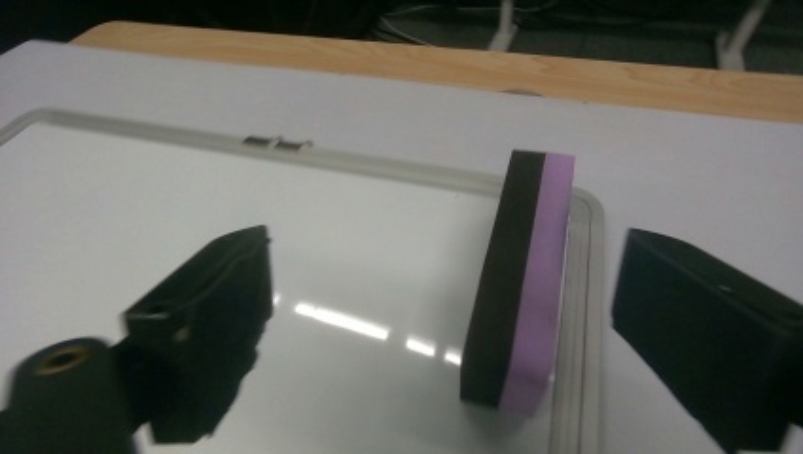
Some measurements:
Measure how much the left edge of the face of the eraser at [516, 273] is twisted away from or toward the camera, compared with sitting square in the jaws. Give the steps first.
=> Normal (right, down, forward): x=-0.08, y=-0.63, z=-0.77
Line between the fingertips: x=1.00, y=0.01, z=0.01
Result: 5 degrees away
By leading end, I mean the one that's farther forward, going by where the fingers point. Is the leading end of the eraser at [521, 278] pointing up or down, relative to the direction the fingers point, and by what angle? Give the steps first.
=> Ends: upper [548, 152]; lower [493, 409]
Axis, lower to upper (right, down, forward): x=0.34, y=-0.74, z=0.58
Fingers: x=-0.01, y=-0.31, z=0.95
Result: 34 degrees up
